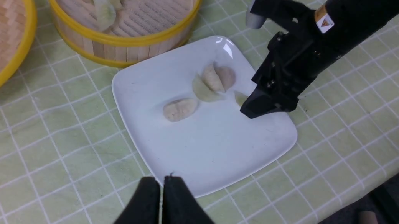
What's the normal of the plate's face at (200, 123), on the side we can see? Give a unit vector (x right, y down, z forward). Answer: (0.22, -0.42, -0.88)
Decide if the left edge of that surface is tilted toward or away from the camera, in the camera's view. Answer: Toward
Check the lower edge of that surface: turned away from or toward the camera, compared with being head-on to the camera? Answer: Toward
